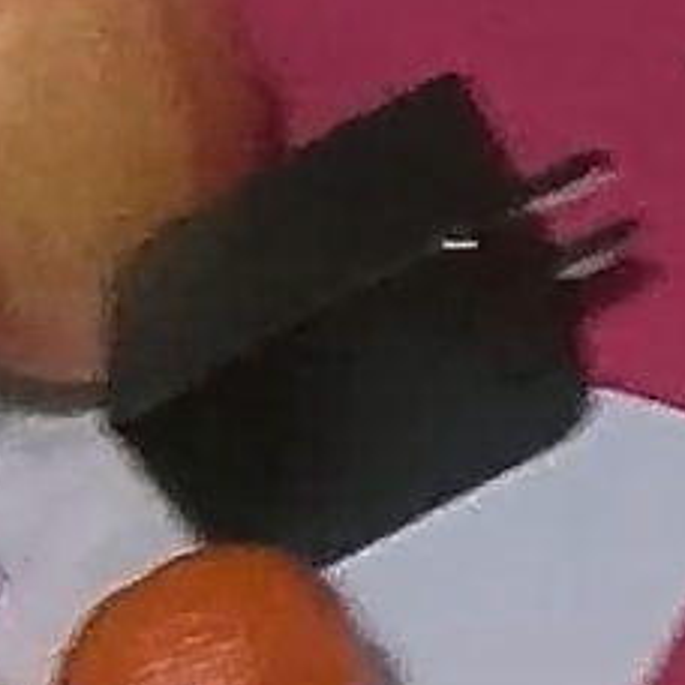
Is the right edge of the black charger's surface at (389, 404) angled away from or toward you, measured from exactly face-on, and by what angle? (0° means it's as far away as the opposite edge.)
5° away

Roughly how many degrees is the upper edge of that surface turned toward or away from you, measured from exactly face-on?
36° toward

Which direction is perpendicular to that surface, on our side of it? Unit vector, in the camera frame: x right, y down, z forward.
x=0.04, y=0.57, z=-0.82

